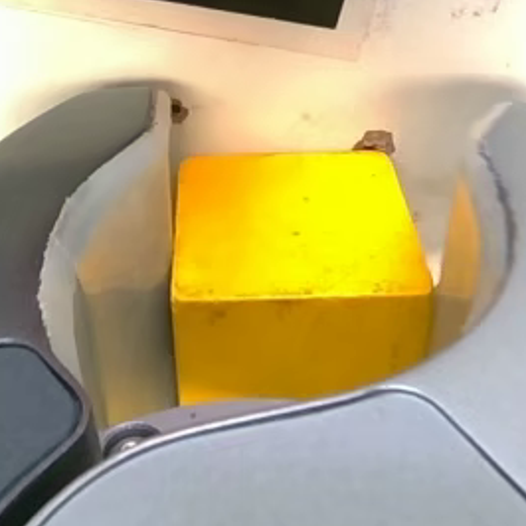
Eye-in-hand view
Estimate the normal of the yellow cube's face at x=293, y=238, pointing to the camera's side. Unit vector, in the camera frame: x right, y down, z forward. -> (0.03, -0.70, -0.72)
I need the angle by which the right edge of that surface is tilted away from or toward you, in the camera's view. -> 5 deg away
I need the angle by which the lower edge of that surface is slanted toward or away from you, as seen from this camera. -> 46 deg toward
